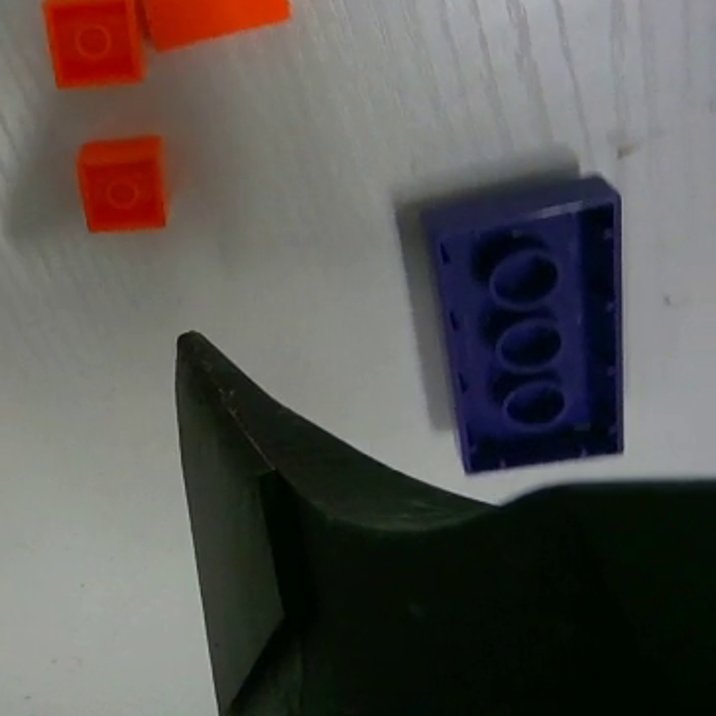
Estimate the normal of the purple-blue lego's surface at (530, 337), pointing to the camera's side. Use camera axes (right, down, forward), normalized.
[0.15, 0.60, -0.79]
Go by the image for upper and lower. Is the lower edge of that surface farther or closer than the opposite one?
Farther
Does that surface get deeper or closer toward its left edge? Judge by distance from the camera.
Closer
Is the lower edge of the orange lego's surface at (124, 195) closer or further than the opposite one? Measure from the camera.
Further
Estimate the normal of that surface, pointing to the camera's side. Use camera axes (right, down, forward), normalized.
[0.13, 0.57, -0.81]
